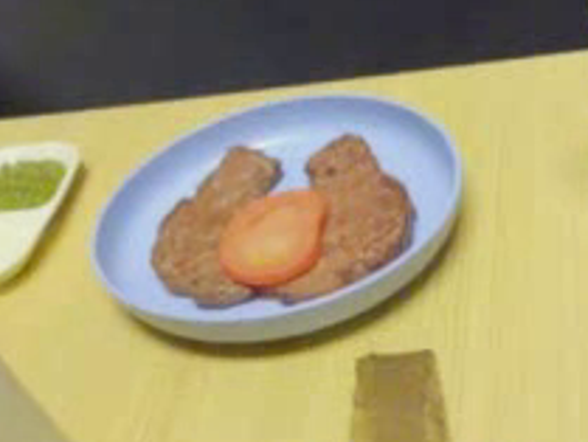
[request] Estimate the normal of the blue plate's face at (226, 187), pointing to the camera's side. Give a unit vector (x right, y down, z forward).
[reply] x=-0.26, y=-0.74, z=-0.62
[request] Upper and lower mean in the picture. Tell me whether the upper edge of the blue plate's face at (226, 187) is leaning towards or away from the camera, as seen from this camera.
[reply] away
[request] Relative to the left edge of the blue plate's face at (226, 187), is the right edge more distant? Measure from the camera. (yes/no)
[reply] no
